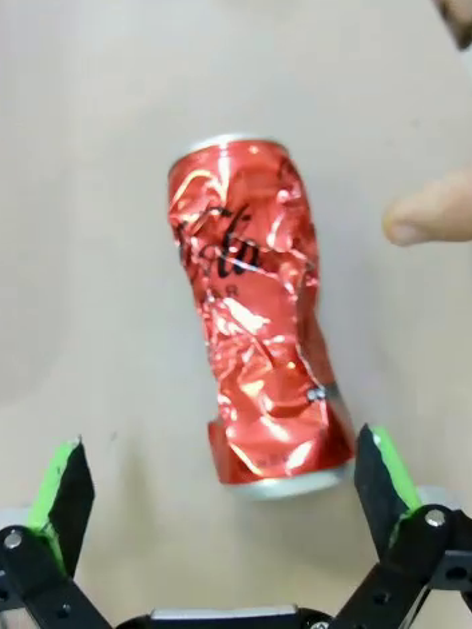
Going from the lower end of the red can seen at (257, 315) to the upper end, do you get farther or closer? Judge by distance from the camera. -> farther
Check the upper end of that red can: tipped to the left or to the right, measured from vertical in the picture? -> to the left
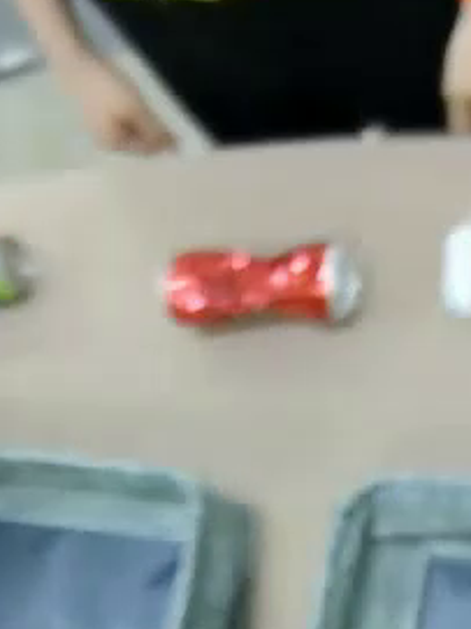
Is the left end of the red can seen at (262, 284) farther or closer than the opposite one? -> farther
